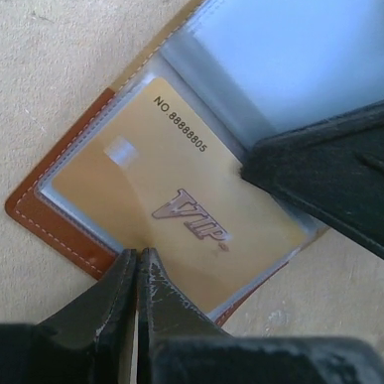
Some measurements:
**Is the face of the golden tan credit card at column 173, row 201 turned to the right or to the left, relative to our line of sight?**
Right

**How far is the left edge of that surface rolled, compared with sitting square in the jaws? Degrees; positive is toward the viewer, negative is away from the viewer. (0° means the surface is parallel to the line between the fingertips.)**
7

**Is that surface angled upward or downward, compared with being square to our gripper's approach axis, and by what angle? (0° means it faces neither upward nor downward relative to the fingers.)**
29 degrees up

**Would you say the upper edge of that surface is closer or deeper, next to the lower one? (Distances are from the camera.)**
Closer

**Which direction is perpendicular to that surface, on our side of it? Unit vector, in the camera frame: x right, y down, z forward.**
[0.21, 0.31, -0.93]

